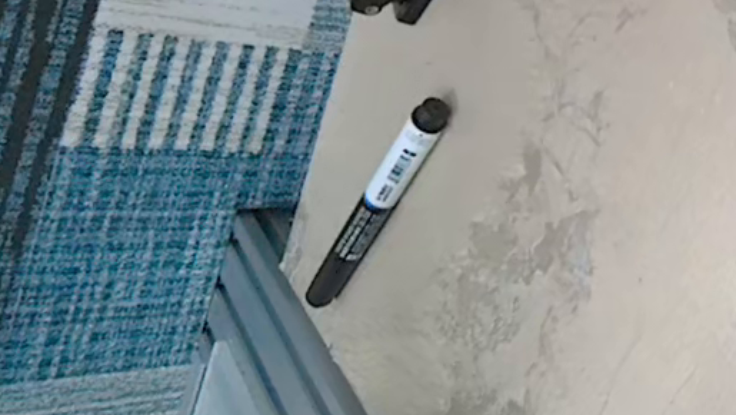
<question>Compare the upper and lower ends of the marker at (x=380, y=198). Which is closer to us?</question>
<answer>Upper.</answer>
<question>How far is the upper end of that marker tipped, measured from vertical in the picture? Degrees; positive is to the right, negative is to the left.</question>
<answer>32</answer>
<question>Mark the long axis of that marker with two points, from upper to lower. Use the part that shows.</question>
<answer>(x=441, y=98) and (x=313, y=306)</answer>
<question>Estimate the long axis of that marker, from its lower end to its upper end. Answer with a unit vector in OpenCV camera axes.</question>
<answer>[0.34, -0.60, -0.73]</answer>
